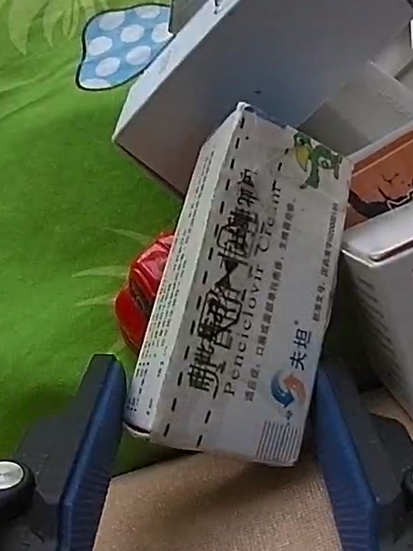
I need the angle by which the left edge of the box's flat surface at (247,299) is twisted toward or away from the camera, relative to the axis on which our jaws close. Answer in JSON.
{"direction": "toward", "degrees": 19}
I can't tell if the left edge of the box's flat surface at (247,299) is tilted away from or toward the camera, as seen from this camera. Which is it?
toward
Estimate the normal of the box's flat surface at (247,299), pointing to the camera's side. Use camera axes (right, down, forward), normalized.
[0.32, -0.16, -0.93]
